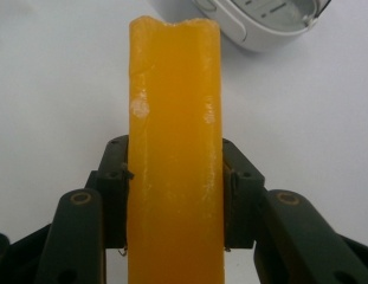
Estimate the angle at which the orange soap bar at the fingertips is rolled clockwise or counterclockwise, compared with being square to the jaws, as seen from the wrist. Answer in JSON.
{"direction": "CCW", "degrees": 2}

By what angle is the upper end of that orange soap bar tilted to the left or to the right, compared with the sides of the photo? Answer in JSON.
{"direction": "left", "degrees": 2}

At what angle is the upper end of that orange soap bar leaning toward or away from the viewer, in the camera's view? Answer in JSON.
{"direction": "away", "degrees": 4}

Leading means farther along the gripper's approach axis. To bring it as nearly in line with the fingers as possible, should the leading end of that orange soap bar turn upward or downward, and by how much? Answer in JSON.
{"turn": "down", "degrees": 67}

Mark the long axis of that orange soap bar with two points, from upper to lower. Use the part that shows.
(170, 14) and (180, 283)

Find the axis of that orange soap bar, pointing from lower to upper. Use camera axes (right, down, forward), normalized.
x=-0.04, y=-1.00, z=0.08

